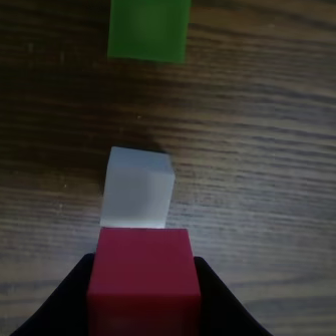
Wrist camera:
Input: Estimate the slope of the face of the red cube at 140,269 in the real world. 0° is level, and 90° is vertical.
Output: 80 deg
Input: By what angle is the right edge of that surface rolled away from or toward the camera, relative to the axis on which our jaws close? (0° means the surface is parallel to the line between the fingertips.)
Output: 4 deg away from the camera
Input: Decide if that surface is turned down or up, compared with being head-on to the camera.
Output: up
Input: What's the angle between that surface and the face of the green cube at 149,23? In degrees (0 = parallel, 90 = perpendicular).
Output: 79 deg
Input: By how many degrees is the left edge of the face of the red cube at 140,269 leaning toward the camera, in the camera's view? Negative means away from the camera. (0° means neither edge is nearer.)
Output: 5
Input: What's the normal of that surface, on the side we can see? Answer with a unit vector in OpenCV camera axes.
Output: (0.10, -0.88, -0.47)
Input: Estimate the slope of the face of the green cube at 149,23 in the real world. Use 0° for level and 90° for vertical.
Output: 1 deg
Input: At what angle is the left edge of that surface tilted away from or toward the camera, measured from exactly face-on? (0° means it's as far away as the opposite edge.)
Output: 5 deg toward the camera
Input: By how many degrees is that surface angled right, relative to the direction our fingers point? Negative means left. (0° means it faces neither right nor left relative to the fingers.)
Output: 7
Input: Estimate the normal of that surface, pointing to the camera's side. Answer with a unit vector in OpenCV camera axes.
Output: (0.14, 0.31, -0.94)
